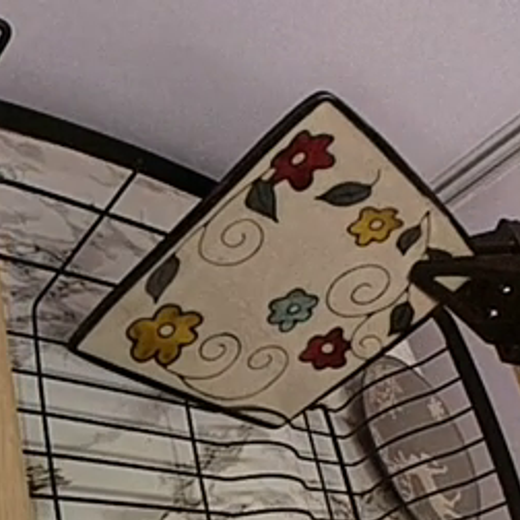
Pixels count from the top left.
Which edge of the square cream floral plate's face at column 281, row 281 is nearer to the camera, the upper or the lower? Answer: Upper
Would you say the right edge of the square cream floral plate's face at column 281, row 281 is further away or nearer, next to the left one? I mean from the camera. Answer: Further away
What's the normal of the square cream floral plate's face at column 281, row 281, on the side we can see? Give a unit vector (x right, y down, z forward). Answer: (0.33, 0.67, -0.67)
